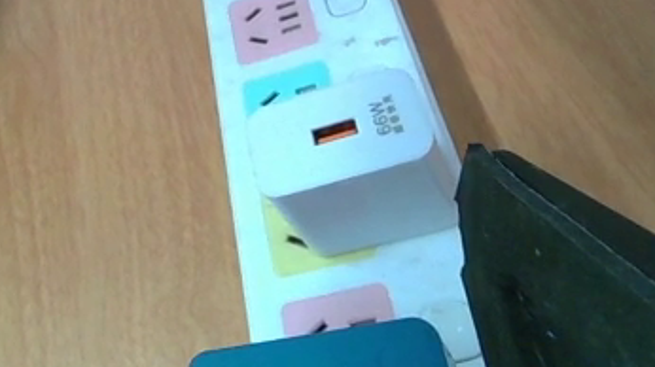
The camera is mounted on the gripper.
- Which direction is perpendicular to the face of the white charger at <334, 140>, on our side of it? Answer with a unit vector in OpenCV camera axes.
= (-0.25, -0.36, -0.90)
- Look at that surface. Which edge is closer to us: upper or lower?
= the lower edge
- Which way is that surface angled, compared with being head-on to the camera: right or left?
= left
